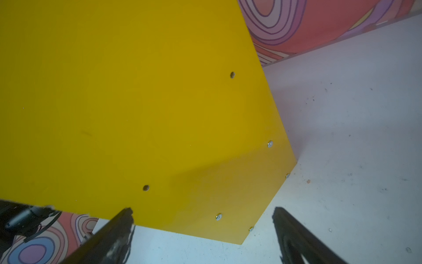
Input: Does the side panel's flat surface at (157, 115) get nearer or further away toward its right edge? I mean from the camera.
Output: Further away.
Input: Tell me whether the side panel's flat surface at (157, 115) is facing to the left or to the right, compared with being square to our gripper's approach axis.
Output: To the right.
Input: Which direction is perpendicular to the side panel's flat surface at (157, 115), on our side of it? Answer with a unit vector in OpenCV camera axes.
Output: [0.55, 0.38, -0.74]
